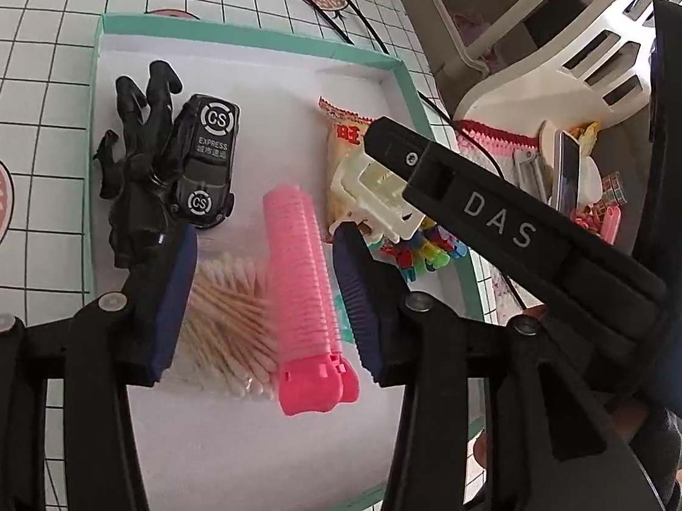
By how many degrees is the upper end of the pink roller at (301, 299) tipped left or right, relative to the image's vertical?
6 degrees left.

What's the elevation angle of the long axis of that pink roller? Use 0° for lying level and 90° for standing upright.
12 degrees.

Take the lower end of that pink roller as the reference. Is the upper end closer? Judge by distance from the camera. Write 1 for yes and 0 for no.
0

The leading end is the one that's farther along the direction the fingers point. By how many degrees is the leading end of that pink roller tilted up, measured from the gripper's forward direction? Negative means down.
35

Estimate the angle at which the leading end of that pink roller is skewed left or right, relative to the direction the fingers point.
4 degrees left.

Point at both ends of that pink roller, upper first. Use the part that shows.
(287, 184) and (313, 413)

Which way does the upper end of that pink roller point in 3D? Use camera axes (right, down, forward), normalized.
[-0.17, -0.92, 0.35]

